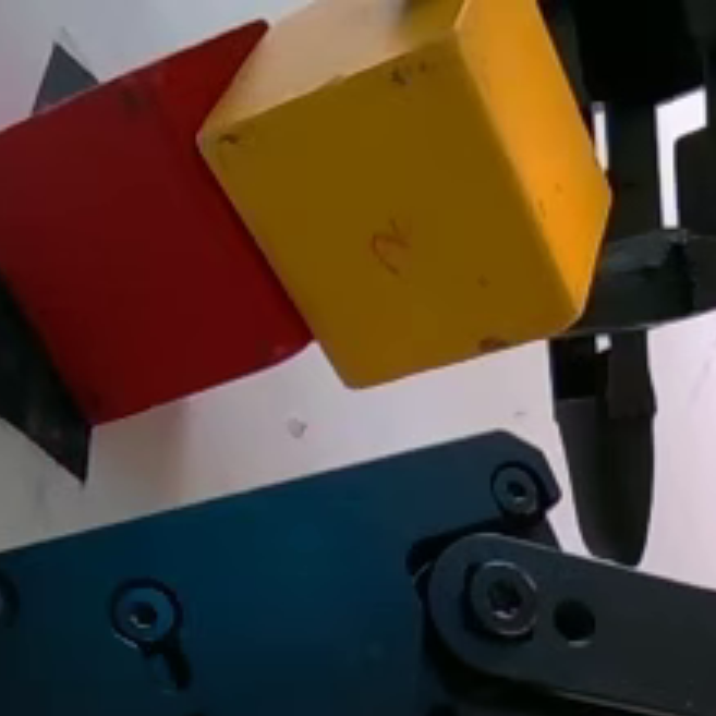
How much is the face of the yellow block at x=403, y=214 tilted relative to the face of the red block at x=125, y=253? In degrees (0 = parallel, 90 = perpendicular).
8 deg.
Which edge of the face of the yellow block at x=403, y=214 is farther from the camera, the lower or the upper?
Lower.
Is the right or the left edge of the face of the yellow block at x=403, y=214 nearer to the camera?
Right.
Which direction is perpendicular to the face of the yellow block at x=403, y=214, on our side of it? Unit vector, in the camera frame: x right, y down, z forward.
[-0.24, 0.45, -0.86]
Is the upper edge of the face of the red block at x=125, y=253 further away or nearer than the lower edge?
Nearer.
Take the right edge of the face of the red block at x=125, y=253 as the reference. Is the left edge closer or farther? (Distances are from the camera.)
Farther.
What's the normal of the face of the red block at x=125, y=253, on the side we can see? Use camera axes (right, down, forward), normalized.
[-0.34, 0.36, -0.87]
